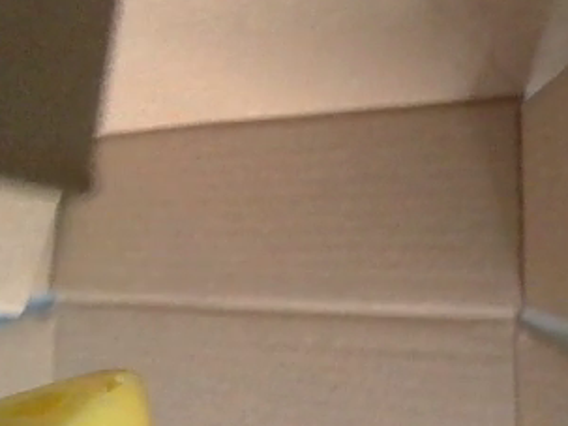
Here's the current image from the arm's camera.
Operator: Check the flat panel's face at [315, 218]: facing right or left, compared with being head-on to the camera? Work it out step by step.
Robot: Normal (right, down, forward): (-0.60, -0.03, -0.80)
Result: Left
